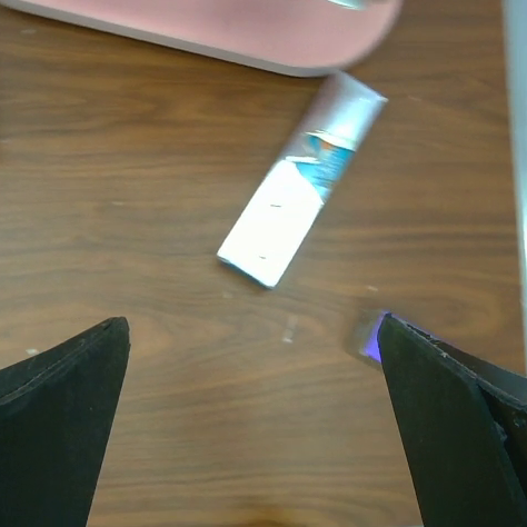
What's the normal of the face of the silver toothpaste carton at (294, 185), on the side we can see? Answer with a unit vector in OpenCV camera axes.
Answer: [0.14, -0.09, -0.99]
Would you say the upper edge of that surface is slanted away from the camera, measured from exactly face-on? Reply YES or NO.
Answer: YES
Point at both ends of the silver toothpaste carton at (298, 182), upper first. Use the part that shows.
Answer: (359, 81) and (244, 274)
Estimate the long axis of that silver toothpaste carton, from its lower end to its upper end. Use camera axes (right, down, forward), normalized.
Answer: [0.50, -0.85, 0.15]
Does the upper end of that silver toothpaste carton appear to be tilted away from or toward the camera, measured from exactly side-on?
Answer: Away from the camera.
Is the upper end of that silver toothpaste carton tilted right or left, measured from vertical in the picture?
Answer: Right.
